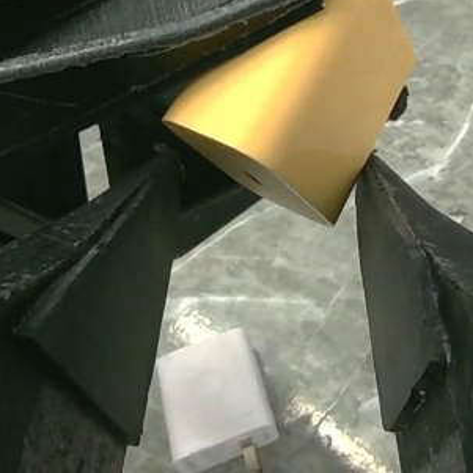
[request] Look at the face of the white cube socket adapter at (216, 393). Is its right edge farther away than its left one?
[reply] Nope
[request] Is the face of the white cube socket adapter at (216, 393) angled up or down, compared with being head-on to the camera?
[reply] Up
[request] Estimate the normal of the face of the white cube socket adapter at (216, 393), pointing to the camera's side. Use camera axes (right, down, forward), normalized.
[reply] x=-0.21, y=-0.49, z=-0.85
